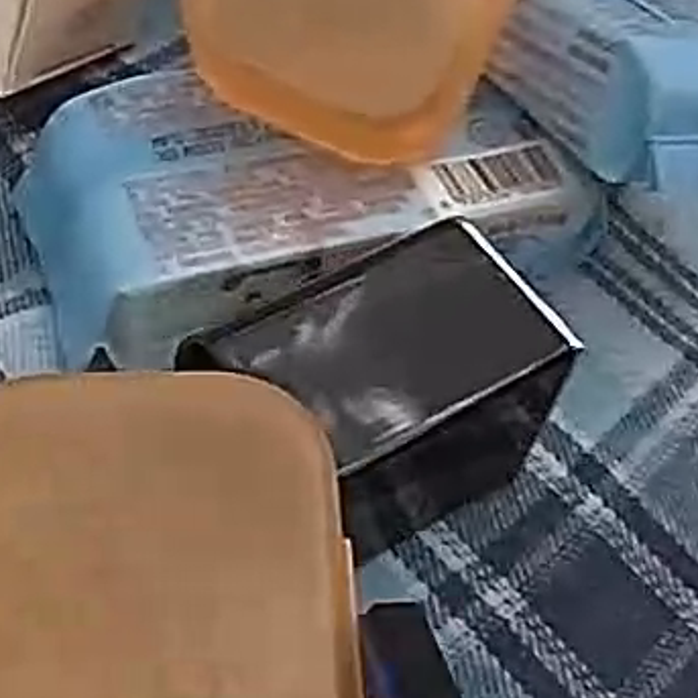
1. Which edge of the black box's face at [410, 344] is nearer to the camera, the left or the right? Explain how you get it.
Normal (right, down, forward): (0.10, -0.57, -0.81)
Result: the left edge
